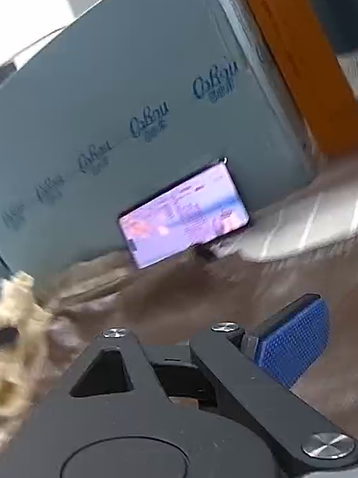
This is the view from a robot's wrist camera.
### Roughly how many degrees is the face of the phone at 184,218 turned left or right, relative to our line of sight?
left by 29 deg

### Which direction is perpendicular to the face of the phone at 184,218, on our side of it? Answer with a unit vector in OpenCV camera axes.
[-0.48, 0.17, -0.86]

